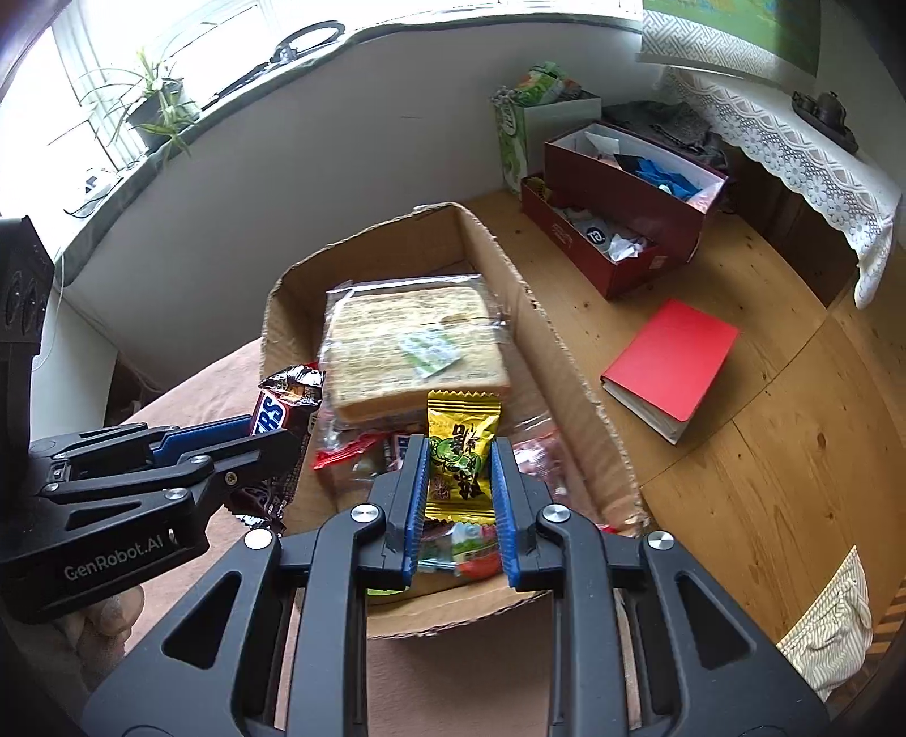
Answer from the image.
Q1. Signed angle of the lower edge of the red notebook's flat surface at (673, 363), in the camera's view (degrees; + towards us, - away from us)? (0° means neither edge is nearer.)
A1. 39

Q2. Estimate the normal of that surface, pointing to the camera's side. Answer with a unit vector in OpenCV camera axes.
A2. [-0.34, -0.61, -0.71]

